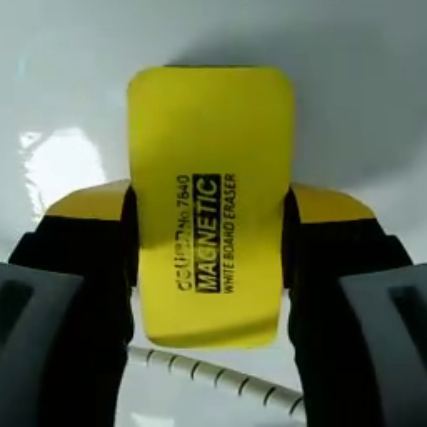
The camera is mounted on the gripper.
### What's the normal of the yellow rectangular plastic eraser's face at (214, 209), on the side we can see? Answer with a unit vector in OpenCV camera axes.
x=0.01, y=0.38, z=-0.92

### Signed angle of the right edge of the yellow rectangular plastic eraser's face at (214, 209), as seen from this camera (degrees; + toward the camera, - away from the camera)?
-1

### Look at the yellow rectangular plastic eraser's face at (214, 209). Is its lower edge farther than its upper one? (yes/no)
Yes

